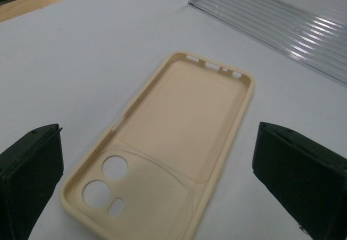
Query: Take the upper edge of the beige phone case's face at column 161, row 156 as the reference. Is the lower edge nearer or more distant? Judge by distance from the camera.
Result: nearer
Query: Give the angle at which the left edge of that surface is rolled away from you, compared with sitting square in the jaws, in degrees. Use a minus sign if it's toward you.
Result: 2
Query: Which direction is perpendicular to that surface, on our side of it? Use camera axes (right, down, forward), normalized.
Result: (0.10, -0.58, -0.81)
